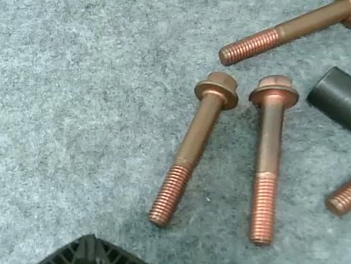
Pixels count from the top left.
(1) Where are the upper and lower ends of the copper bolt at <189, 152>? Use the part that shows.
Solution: <226, 74> and <156, 224>
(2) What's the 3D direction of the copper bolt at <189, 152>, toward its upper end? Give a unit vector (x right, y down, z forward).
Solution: (0.39, -0.82, 0.42)
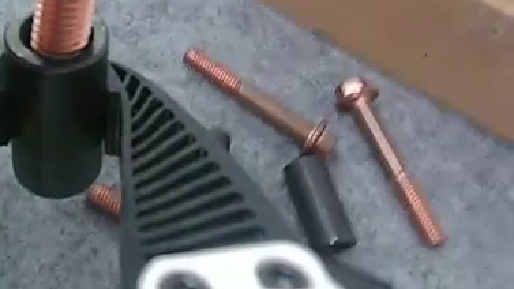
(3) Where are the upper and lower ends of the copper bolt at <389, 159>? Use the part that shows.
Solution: <345, 81> and <438, 245>
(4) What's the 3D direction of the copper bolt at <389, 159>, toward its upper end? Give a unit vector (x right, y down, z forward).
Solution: (-0.37, -0.89, 0.26)
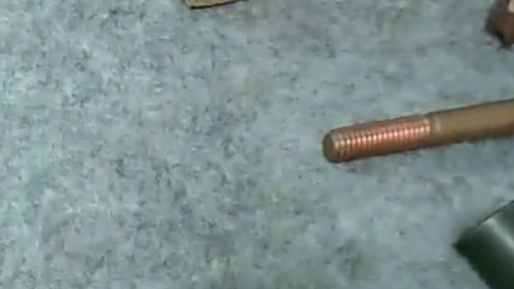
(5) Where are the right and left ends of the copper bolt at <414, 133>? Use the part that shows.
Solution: <513, 115> and <323, 149>
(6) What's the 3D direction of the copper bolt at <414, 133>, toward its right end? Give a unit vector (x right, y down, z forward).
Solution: (0.94, -0.13, 0.32)
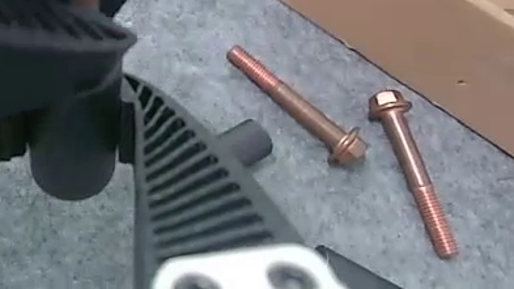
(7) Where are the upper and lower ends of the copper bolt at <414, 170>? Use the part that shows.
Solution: <381, 91> and <449, 257>
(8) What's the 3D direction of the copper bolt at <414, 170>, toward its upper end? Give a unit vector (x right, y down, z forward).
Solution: (-0.23, -0.94, 0.24)
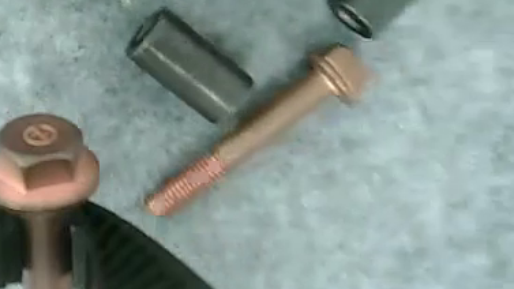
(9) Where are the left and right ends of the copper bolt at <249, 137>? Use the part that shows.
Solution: <150, 211> and <357, 57>
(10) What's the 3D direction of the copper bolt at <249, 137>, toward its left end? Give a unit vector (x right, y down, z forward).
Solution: (-0.79, 0.61, 0.05)
